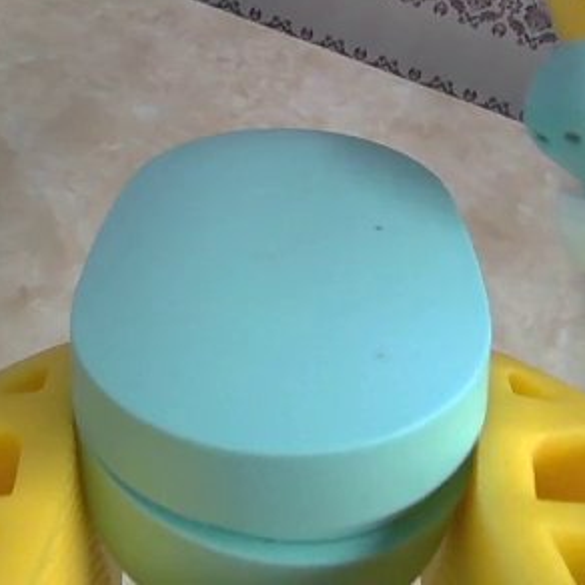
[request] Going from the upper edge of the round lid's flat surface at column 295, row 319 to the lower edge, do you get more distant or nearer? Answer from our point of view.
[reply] nearer
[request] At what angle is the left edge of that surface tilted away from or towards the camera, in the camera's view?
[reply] 4° towards
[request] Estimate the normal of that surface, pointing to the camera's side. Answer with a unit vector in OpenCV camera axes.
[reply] (0.04, -0.68, -0.73)
